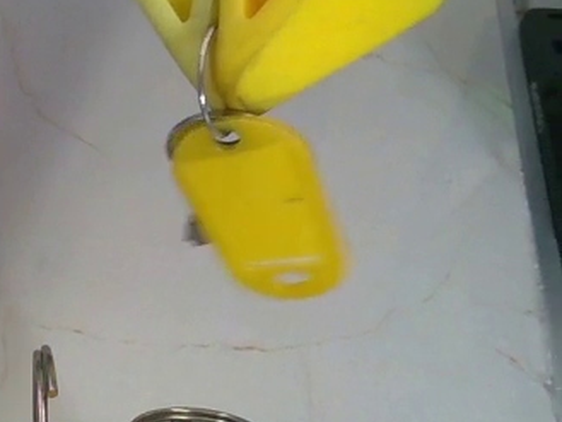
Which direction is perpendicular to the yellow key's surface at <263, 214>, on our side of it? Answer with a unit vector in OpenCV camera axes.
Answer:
[-0.09, 0.31, -0.95]
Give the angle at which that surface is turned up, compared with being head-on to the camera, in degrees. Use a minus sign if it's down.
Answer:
-18
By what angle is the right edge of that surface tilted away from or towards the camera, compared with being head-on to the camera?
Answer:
7 degrees towards
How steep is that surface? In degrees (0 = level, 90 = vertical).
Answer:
63 degrees
